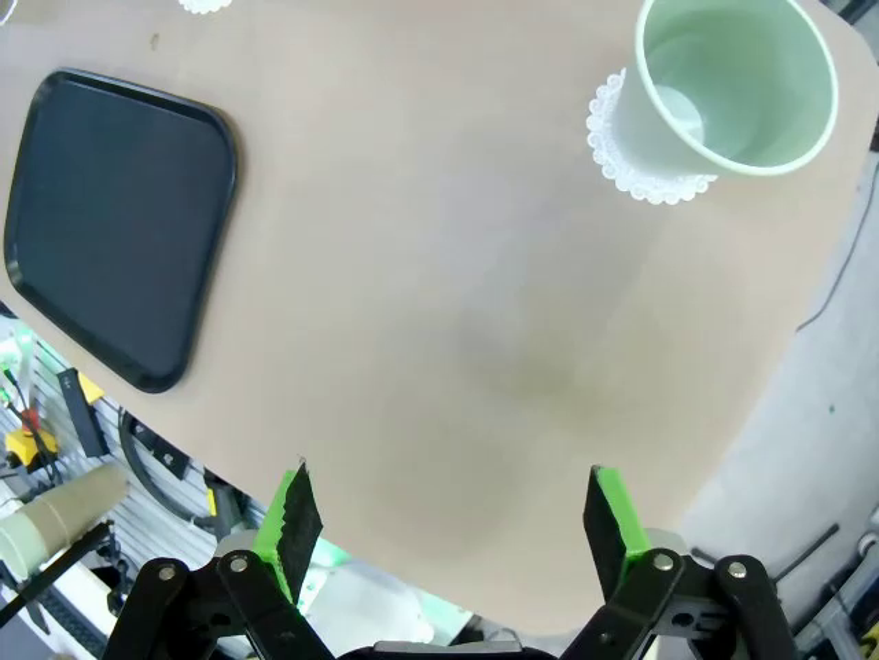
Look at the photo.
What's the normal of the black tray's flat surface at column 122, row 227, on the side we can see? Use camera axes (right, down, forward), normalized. (-0.22, 0.21, -0.95)
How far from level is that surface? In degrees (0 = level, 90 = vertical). 1 degree
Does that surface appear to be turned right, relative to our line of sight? no
